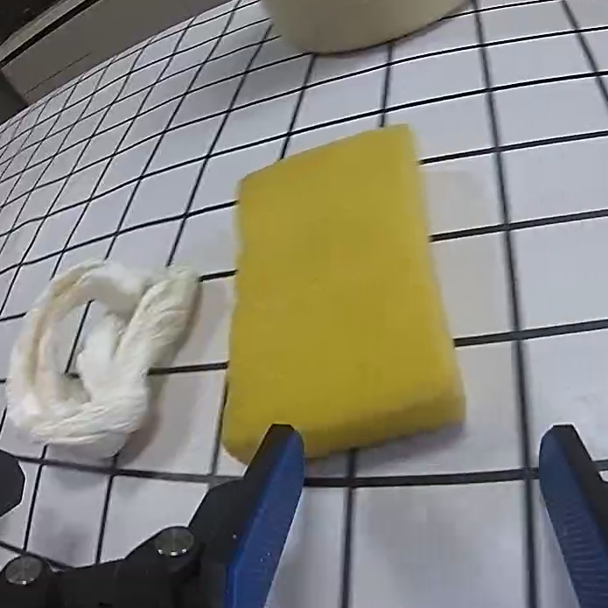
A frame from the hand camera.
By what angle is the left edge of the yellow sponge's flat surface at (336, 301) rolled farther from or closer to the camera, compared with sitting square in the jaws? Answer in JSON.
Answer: {"direction": "farther", "degrees": 15}
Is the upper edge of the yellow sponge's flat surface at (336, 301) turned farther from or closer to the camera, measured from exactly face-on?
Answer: Farther
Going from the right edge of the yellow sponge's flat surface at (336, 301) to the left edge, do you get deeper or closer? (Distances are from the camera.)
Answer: Deeper
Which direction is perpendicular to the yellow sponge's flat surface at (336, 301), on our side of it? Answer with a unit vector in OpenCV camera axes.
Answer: x=-0.43, y=-0.51, z=-0.75
